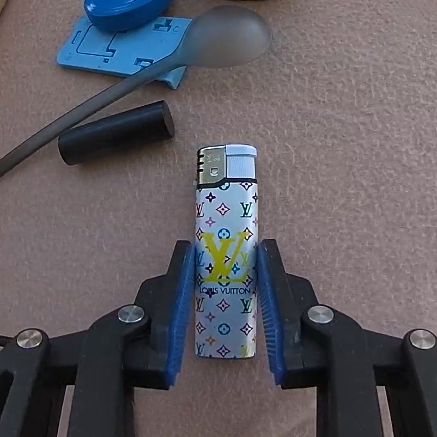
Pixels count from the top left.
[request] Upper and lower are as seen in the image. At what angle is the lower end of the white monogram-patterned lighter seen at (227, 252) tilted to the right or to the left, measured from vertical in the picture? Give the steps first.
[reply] Ends: lower (226, 359); upper (228, 144)
Result: 0°
